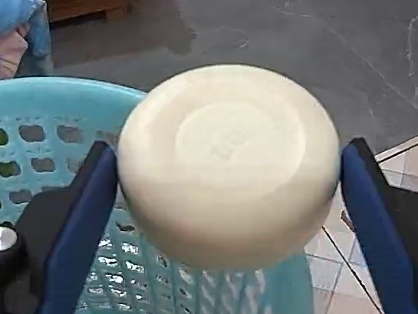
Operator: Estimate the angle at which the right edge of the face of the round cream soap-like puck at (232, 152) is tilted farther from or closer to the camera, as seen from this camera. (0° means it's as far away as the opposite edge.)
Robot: 0 degrees
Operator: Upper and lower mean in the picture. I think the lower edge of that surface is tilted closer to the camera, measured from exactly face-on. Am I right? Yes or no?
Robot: yes
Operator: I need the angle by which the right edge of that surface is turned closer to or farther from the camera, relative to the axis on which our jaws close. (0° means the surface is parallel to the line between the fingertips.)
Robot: closer to the camera by 1 degree
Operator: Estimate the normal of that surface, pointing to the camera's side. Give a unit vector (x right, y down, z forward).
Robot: x=-0.04, y=-0.51, z=-0.86
